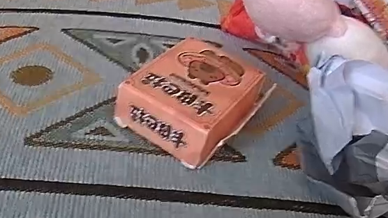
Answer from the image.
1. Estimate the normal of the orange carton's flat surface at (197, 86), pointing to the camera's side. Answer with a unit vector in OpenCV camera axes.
(0.21, -0.75, -0.63)
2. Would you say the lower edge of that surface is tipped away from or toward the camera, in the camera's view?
toward
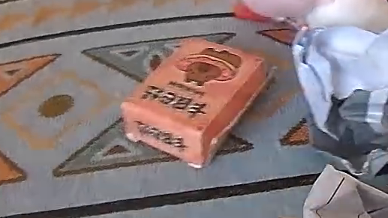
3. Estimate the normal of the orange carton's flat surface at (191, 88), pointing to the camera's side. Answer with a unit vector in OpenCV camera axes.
(-0.07, -0.73, -0.68)
